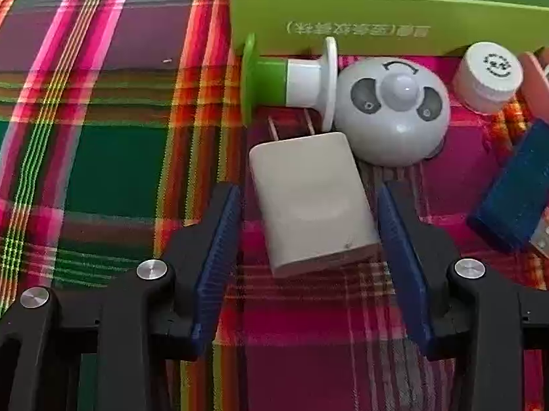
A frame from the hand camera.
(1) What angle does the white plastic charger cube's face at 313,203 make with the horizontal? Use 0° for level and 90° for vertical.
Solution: 2 degrees
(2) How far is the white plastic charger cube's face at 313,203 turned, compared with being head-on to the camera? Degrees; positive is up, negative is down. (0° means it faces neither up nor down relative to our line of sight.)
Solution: 19
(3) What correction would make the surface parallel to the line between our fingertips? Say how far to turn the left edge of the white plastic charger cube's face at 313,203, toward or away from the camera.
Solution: turn it 1 degree away from the camera
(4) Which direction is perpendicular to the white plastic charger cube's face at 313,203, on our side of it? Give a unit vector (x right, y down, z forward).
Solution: [-0.03, -0.32, -0.95]
